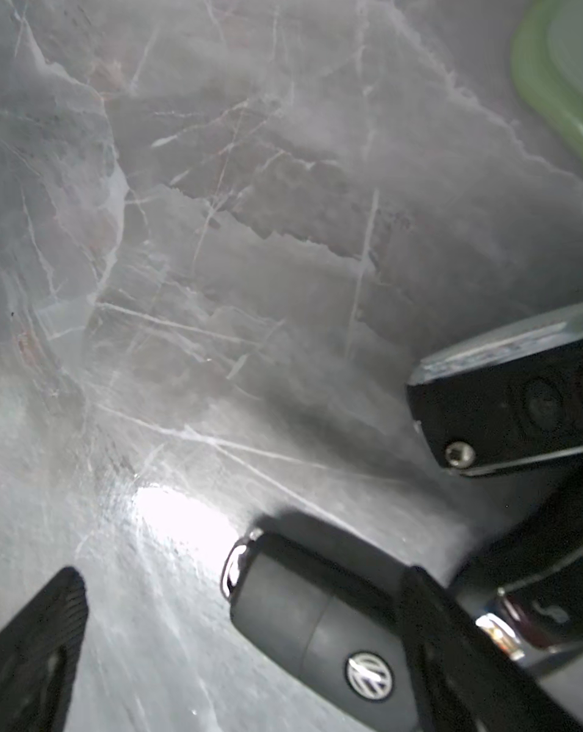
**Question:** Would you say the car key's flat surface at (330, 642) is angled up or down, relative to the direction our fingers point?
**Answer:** up

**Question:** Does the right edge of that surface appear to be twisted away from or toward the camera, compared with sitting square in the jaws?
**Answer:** toward

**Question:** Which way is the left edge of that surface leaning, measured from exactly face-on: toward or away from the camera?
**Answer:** away

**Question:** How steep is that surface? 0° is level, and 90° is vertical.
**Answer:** 3°

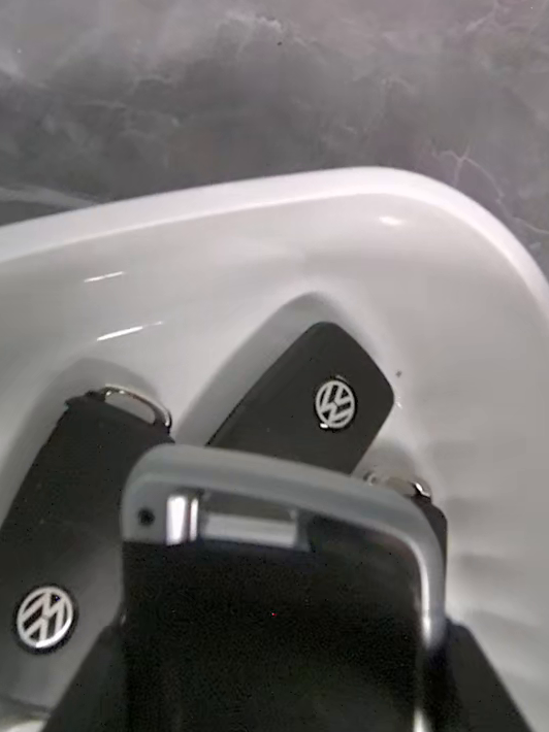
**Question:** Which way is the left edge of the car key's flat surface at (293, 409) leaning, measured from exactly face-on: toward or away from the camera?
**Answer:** toward

